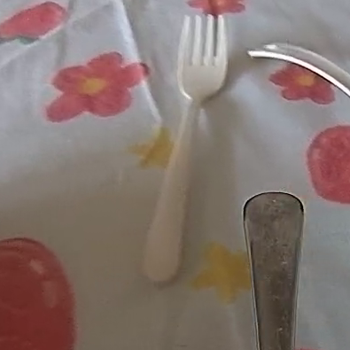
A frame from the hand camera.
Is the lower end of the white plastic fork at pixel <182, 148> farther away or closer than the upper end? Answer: Closer
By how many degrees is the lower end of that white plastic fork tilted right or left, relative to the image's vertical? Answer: 13 degrees left
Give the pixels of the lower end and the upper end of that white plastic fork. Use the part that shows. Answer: <155, 282> and <215, 16>
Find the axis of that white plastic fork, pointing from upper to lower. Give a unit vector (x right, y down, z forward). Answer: x=-0.16, y=0.75, z=-0.64
